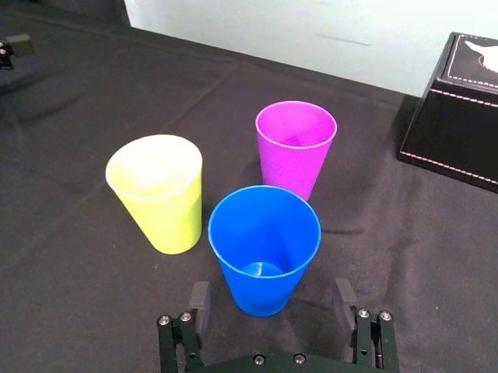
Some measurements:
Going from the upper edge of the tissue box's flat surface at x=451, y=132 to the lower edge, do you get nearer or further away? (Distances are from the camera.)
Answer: further away
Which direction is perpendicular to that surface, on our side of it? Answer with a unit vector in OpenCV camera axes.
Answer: (-0.50, 0.64, -0.58)
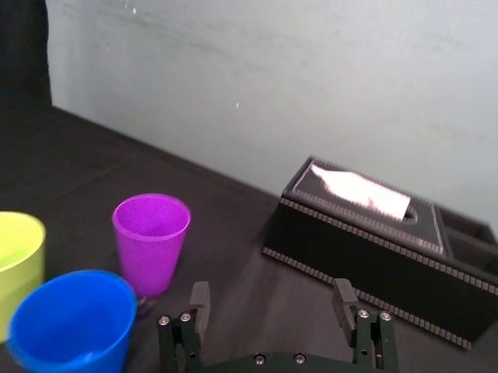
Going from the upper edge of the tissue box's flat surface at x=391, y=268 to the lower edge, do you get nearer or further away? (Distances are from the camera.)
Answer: further away
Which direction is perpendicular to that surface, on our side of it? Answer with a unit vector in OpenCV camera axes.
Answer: (-0.40, 0.40, -0.83)
